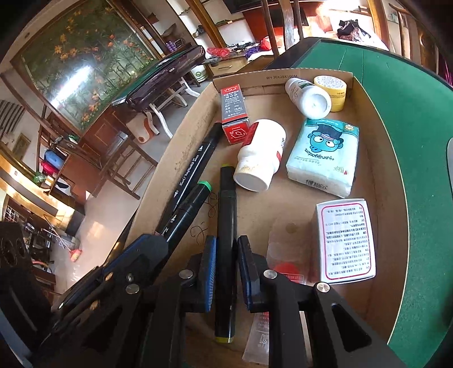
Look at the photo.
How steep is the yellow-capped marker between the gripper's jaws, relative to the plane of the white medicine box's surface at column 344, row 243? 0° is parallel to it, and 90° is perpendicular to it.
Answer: 4 deg.
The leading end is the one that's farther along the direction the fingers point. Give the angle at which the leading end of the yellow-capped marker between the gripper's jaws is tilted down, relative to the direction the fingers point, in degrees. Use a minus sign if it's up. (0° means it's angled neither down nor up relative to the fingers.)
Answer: -44
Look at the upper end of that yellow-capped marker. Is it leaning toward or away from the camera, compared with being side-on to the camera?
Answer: Away.
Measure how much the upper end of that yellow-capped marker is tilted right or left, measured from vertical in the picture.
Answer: 1 deg right.
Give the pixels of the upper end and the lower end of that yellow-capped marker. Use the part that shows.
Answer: column 228, row 166 and column 224, row 342
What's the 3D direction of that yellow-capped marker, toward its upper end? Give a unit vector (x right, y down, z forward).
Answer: [0.02, -0.82, 0.57]
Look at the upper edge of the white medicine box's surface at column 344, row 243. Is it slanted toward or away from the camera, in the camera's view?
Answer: Away.
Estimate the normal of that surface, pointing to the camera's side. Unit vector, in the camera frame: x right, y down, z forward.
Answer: [-0.33, -0.48, -0.81]
